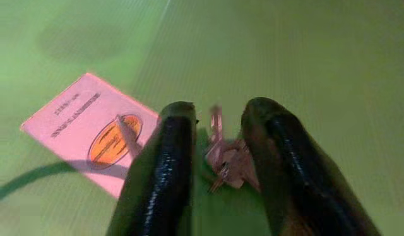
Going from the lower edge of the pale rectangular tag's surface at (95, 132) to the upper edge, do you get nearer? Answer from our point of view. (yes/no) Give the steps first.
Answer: Normal (right, down, forward): x=0.14, y=-0.46, z=-0.88
Result: no
